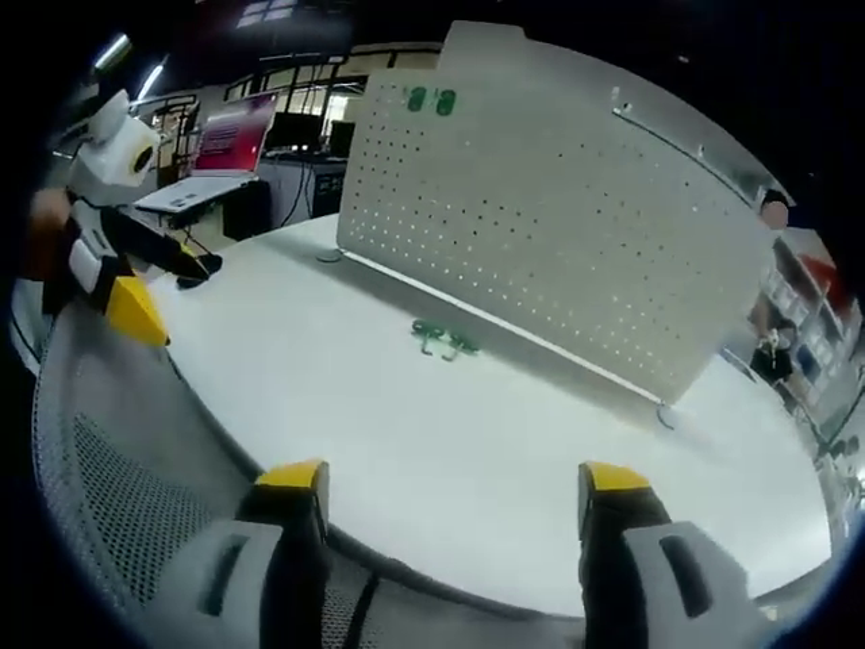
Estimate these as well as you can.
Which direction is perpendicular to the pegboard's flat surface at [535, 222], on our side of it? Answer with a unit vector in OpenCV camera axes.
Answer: (-0.44, 0.44, -0.78)
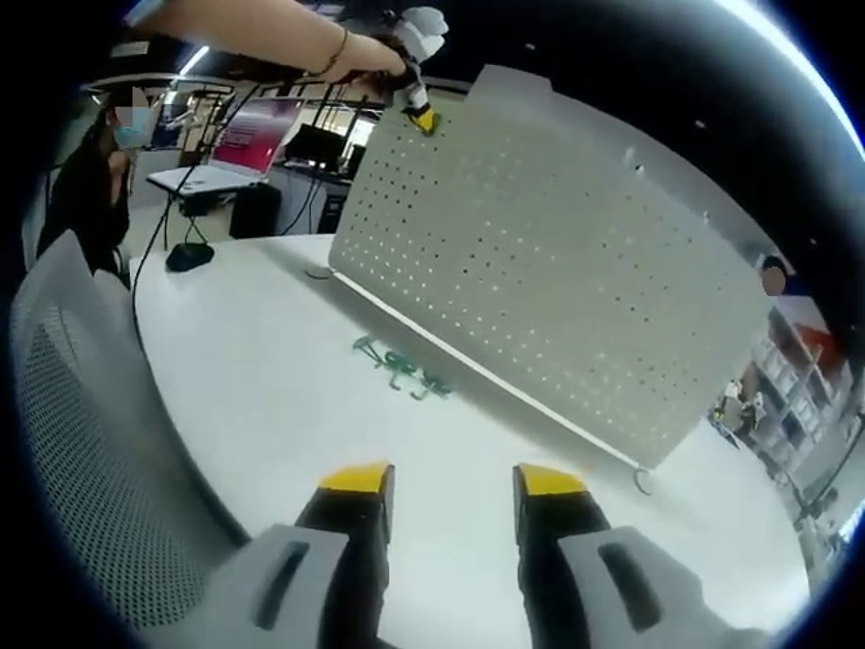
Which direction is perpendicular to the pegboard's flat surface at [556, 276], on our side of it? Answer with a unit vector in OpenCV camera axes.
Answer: (-0.46, 0.25, -0.85)
